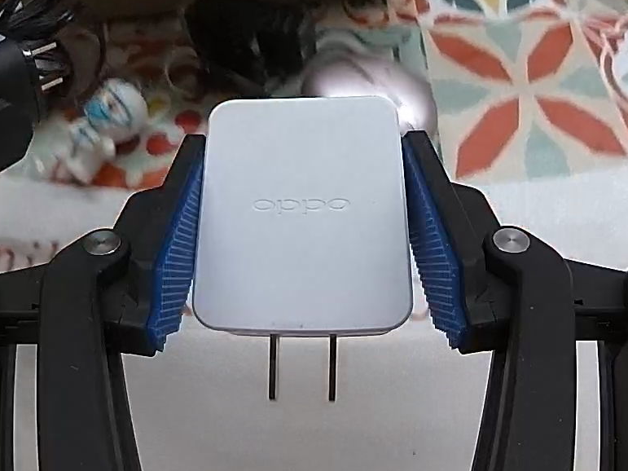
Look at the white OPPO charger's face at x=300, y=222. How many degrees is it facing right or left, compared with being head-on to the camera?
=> 6° left
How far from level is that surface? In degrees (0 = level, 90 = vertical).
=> 9°
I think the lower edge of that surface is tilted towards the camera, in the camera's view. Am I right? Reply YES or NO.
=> YES
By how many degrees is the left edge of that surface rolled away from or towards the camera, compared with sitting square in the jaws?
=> 6° away from the camera
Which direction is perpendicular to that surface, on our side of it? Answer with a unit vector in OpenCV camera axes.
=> (-0.08, -0.24, -0.97)
